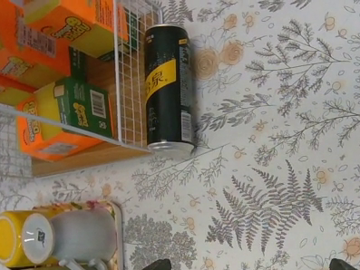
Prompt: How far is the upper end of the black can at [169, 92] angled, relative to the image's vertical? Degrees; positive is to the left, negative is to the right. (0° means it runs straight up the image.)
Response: 1

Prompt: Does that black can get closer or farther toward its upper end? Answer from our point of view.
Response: farther

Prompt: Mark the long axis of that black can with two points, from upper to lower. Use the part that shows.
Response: [168, 24] and [170, 153]

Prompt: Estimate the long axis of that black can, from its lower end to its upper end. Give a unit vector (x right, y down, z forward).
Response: (0.01, -0.97, 0.22)

